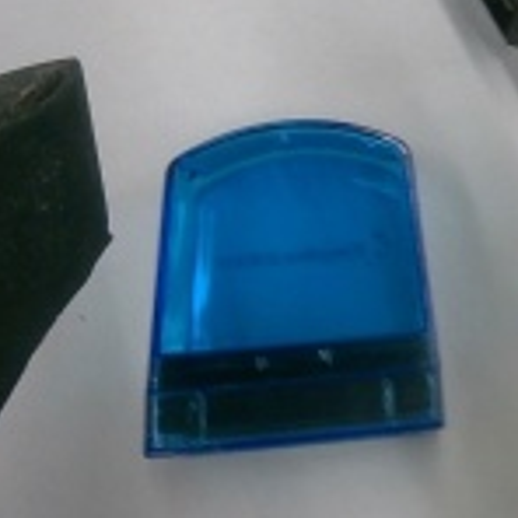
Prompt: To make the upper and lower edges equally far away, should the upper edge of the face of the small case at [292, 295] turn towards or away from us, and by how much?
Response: Turn it 11° towards us

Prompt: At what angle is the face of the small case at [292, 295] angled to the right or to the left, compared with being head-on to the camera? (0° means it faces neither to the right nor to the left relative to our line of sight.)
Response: 8° left

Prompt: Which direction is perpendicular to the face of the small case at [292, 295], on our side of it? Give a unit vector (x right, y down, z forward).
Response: (-0.17, -0.24, -0.96)

